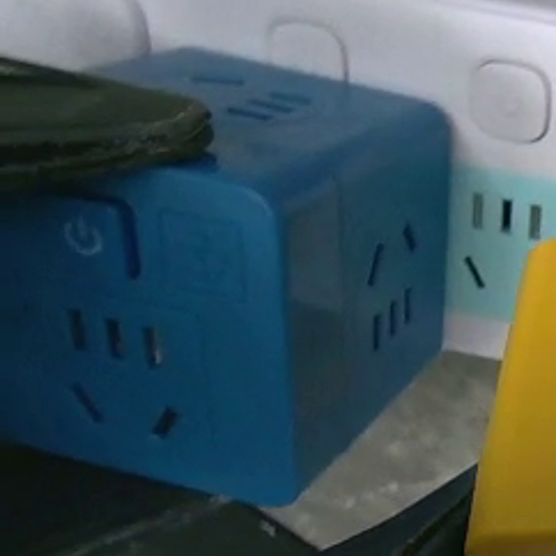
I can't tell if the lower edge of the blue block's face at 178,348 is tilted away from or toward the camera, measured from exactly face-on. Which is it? away
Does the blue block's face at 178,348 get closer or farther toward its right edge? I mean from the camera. closer
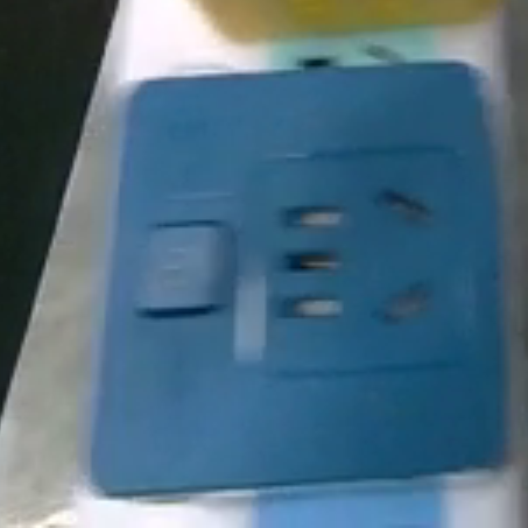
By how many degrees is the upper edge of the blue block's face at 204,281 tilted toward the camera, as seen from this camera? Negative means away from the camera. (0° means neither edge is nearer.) -8
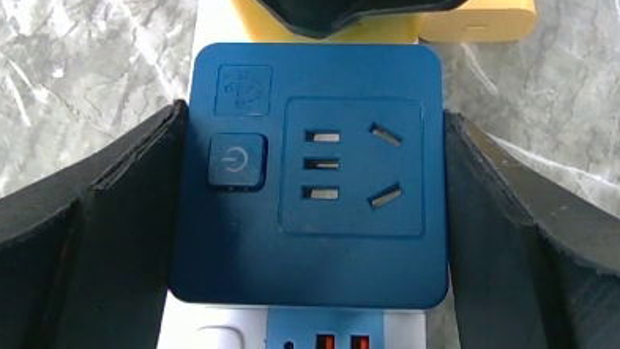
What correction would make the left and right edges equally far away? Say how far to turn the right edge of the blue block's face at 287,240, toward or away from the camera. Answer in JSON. {"turn": "away", "degrees": 7}
